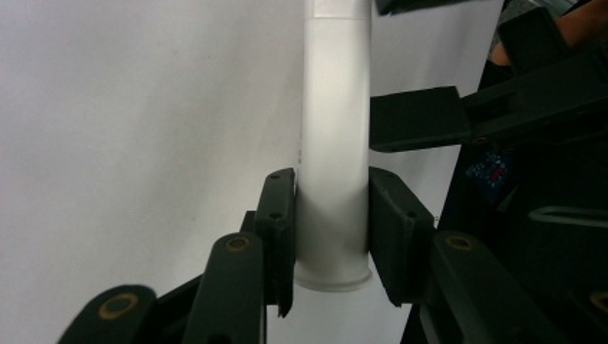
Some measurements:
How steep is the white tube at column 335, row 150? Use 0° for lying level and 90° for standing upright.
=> 6 deg
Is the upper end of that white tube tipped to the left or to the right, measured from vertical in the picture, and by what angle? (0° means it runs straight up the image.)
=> 3 deg right
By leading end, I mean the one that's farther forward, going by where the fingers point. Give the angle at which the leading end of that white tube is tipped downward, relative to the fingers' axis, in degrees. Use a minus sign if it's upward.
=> -75
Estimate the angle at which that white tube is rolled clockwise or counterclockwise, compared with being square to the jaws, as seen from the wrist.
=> 3 deg CW
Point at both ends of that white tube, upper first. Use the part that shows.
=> column 343, row 0 and column 326, row 290
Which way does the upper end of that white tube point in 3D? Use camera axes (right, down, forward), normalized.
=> (0.06, -1.00, -0.04)
